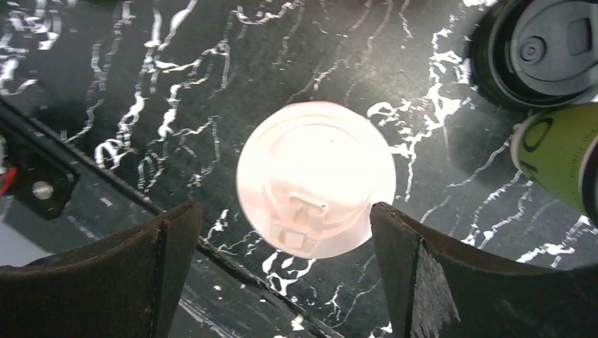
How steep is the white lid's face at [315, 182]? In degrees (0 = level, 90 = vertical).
9°

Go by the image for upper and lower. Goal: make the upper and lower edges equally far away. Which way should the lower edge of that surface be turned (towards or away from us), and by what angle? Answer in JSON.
{"turn": "towards", "degrees": 10}

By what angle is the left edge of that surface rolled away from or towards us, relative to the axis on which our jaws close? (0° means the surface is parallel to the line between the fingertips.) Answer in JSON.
{"direction": "away", "degrees": 2}

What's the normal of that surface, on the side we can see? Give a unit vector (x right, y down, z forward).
[-0.03, 0.13, -0.99]

